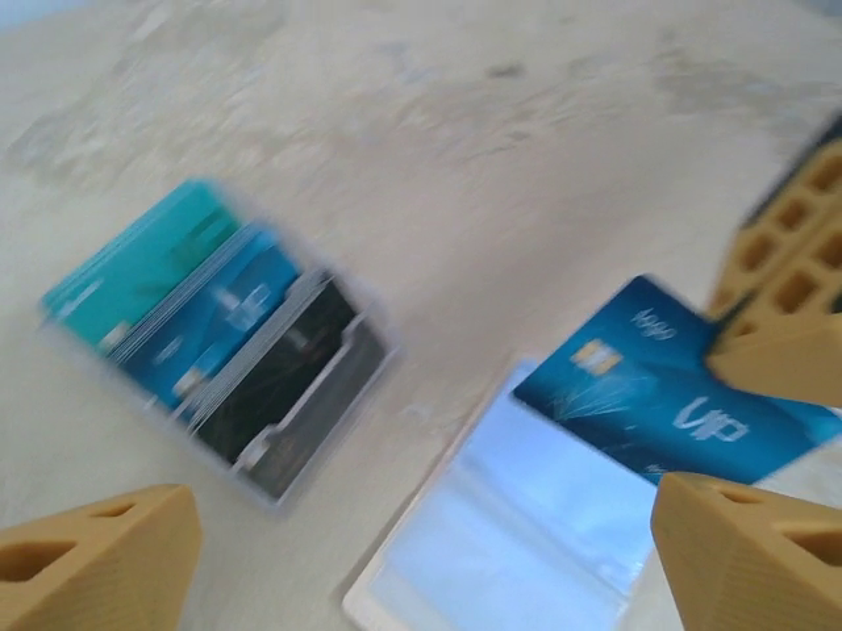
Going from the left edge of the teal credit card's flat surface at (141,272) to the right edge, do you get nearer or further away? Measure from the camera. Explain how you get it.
Normal (right, down, forward): x=0.64, y=-0.01, z=-0.77
Result: further away
